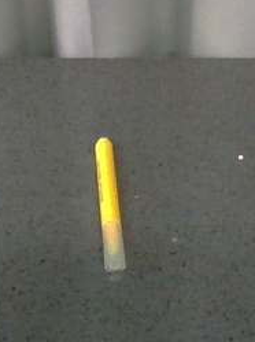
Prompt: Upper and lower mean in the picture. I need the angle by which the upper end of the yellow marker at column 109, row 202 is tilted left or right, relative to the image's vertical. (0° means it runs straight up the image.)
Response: 6° left

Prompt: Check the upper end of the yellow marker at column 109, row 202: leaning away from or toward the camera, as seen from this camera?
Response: away

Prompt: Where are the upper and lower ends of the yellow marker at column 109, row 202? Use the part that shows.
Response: column 102, row 137 and column 115, row 271

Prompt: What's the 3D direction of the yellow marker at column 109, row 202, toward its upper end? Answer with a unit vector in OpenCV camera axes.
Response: [-0.10, -0.72, 0.68]

